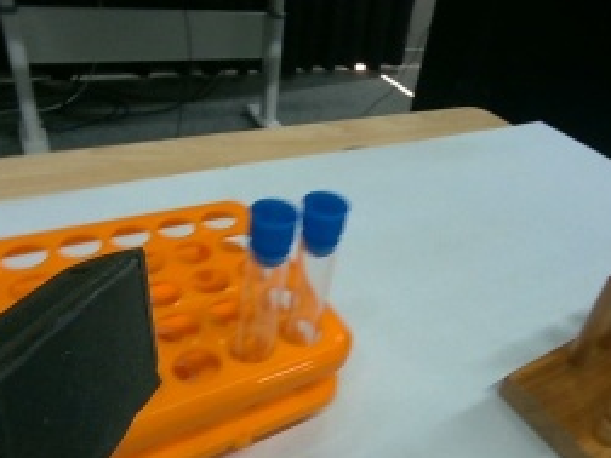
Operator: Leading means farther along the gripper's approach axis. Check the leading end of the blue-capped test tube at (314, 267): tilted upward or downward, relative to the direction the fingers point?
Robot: Downward.
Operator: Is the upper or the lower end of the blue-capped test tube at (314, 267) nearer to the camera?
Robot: The upper end.
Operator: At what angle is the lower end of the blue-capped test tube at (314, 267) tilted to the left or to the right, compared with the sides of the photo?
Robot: To the left by 11°.
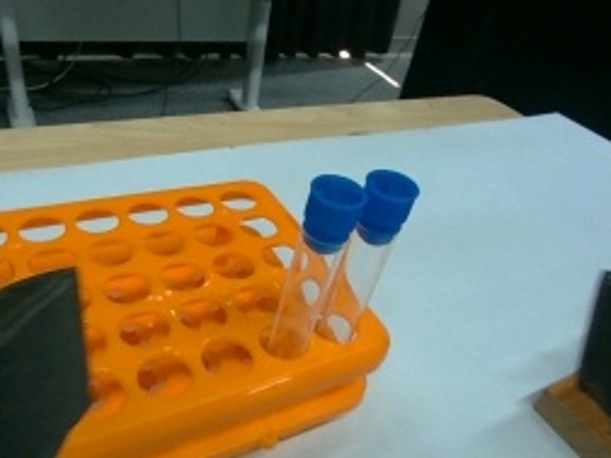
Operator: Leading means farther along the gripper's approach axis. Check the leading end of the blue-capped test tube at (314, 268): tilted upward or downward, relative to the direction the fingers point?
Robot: Downward.
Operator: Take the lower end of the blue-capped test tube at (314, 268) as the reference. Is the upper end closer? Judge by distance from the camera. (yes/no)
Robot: Yes.
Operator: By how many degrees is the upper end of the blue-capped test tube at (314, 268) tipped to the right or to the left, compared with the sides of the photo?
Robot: To the right by 18°.
